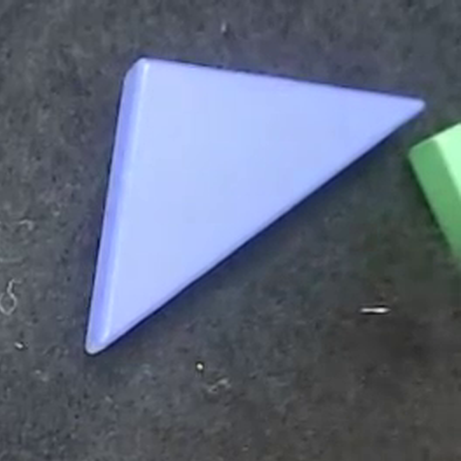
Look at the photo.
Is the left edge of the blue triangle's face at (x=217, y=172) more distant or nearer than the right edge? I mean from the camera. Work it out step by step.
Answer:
Normal (right, down, forward): x=0.39, y=-0.16, z=-0.91
Result: Nearer
